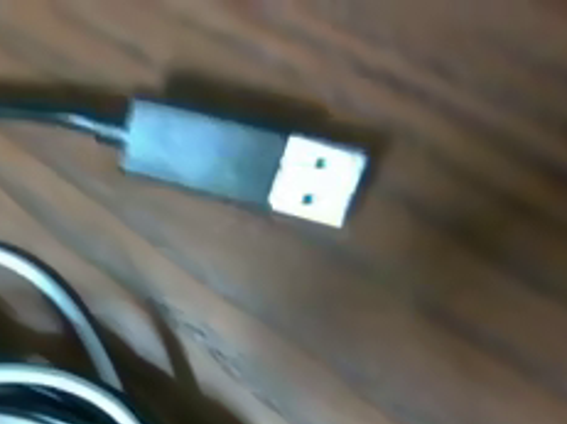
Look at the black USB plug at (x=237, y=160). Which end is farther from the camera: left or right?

Left

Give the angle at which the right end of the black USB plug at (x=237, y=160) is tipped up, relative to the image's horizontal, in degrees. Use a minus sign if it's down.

-15

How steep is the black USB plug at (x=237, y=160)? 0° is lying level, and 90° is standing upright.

1°

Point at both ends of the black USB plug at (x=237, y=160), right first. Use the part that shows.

(x=357, y=192) and (x=123, y=131)

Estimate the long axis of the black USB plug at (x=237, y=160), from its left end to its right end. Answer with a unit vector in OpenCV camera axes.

x=0.95, y=0.31, z=-0.10

